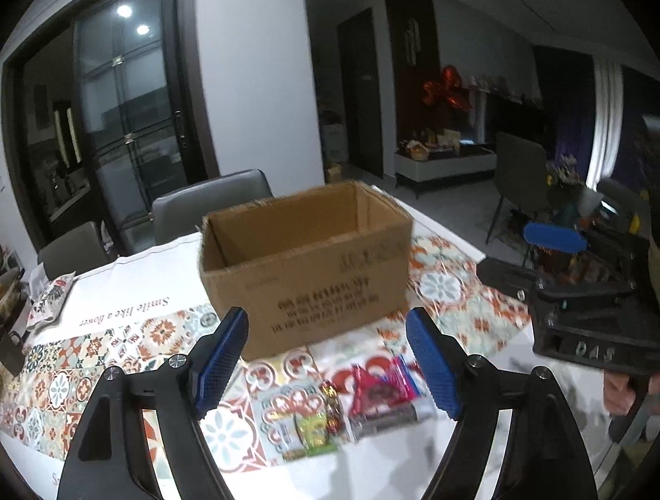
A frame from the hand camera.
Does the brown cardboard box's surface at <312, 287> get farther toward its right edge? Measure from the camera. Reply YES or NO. YES
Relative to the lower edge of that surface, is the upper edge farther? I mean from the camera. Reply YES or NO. NO
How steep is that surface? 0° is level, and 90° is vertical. 90°.
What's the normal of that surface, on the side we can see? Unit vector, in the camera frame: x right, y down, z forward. (0.34, 0.52, -0.78)
